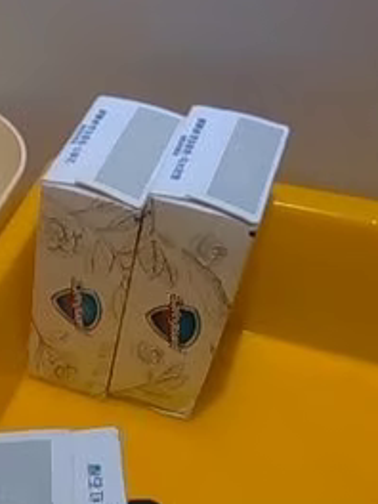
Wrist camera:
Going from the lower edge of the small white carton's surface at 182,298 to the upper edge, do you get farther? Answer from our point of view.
nope
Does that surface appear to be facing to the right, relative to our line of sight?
nope
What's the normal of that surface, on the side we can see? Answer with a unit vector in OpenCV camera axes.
[-0.23, 0.57, -0.79]
